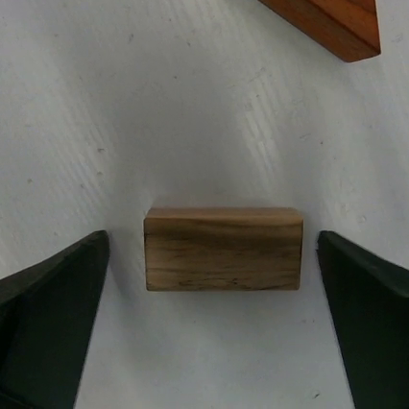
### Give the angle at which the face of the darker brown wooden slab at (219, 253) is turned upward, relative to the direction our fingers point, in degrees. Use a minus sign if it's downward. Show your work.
Normal (right, down, forward): [-0.02, 0.23, -0.97]
Fingers: [0.03, -0.80, 0.60]
Result: 40

